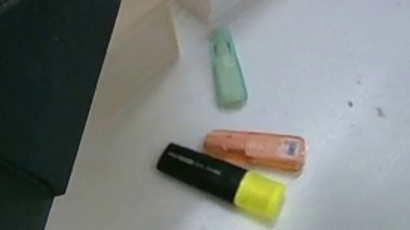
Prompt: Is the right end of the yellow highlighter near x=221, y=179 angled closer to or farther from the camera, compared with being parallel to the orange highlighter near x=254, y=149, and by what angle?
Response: Closer to the camera by 2 degrees.

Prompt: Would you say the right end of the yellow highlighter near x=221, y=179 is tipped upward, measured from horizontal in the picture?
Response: No.

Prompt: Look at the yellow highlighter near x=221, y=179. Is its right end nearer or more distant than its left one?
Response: Nearer.

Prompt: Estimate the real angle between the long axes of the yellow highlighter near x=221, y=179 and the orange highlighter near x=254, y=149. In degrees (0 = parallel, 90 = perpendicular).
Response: 12 degrees.

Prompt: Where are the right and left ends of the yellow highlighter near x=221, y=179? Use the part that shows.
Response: x=281, y=205 and x=162, y=153

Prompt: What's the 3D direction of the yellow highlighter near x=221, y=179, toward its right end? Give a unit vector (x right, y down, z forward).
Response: x=0.86, y=0.35, z=-0.36

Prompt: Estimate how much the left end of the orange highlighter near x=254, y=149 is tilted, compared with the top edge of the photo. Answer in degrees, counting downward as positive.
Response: -9

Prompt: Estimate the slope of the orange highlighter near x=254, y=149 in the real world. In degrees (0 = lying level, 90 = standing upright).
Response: 4 degrees.

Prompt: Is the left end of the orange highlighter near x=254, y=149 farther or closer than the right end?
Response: Farther.

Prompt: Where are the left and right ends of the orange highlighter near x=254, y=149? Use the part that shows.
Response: x=204, y=141 and x=304, y=157

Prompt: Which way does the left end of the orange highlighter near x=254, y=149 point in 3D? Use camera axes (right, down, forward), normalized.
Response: x=-0.94, y=-0.16, z=0.31

